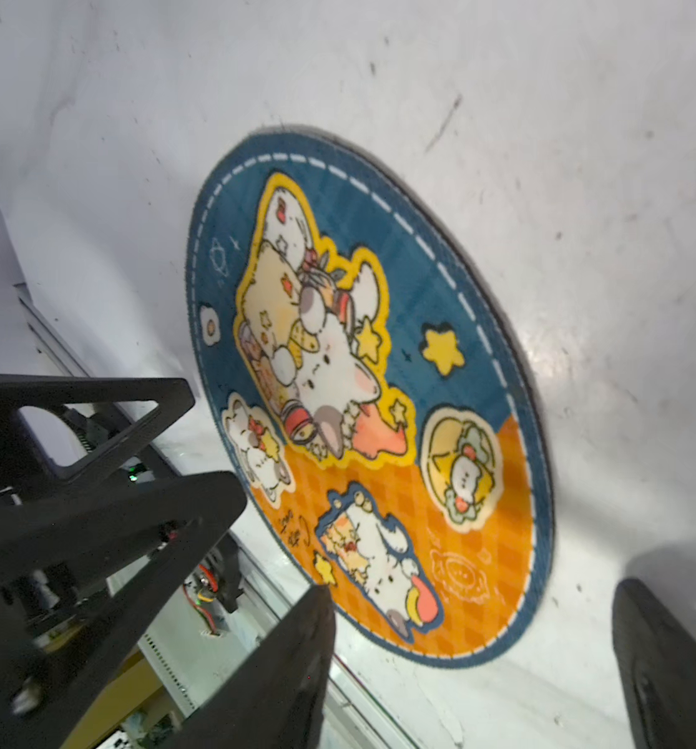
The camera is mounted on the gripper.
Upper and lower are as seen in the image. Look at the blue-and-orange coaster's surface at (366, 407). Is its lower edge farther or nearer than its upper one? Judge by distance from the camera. Farther.
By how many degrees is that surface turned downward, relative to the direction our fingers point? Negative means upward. -3
